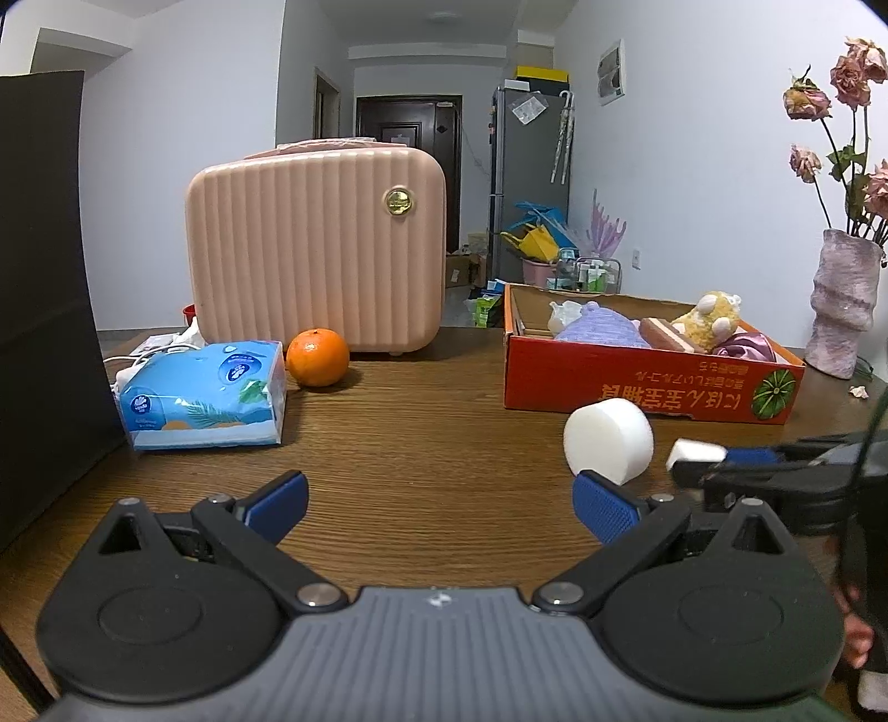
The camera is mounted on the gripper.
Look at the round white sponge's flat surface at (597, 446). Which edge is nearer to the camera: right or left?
Right

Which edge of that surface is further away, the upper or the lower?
Lower

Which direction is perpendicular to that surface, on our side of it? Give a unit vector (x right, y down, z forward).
(-0.85, 0.14, -0.51)

